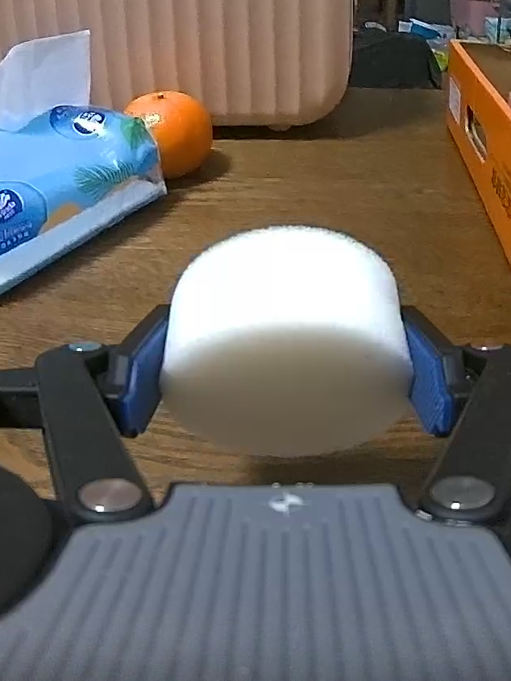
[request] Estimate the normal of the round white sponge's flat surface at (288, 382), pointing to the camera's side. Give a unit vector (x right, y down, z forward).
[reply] [-0.02, 0.71, -0.70]
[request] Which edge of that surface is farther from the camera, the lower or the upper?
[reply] lower
